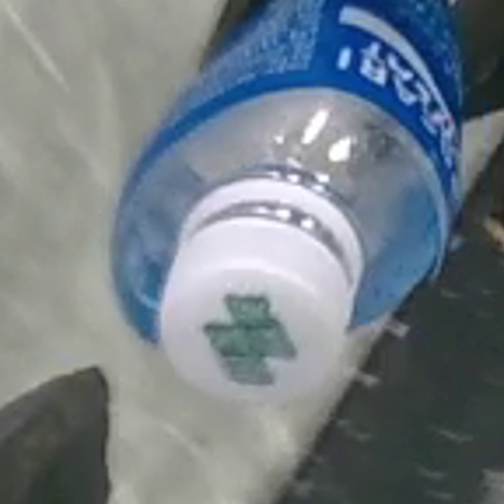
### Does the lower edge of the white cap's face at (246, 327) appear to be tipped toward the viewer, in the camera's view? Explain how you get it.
Normal (right, down, forward): [-0.20, 0.54, -0.82]
Result: No

